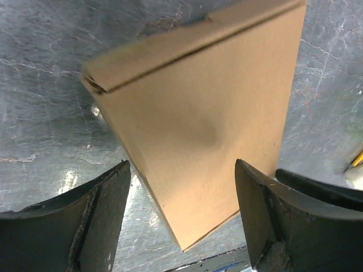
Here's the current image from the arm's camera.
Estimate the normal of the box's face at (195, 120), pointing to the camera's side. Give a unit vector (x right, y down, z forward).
(0.53, 0.49, -0.69)

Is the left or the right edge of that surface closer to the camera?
left

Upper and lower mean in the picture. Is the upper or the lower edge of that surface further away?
lower

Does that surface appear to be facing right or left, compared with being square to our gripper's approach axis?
right

